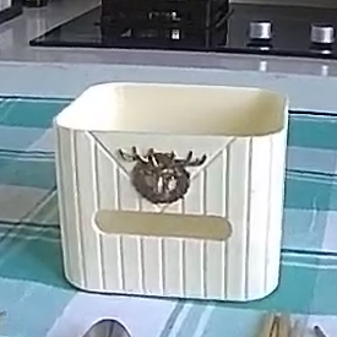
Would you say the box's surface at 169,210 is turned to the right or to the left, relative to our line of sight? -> Left.
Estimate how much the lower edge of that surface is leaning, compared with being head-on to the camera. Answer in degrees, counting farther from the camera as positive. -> 25
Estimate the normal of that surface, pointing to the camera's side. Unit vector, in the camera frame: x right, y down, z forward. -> (-0.17, 0.37, -0.91)
